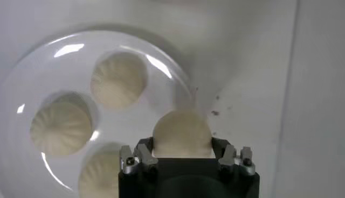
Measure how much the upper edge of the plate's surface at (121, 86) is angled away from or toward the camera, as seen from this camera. 2° toward
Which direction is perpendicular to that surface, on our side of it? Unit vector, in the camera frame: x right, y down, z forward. x=0.26, y=0.10, z=-0.96
